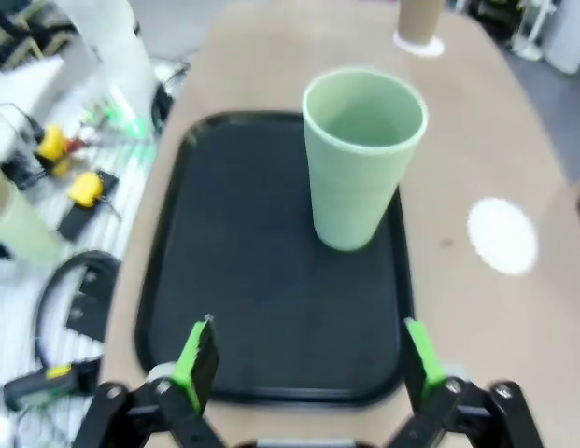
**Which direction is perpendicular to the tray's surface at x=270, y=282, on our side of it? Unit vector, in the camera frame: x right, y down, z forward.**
x=-0.04, y=-0.50, z=-0.87

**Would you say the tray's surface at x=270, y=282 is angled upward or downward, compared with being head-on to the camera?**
Up

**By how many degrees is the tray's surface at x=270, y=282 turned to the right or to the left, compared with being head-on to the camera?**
Left by 6 degrees

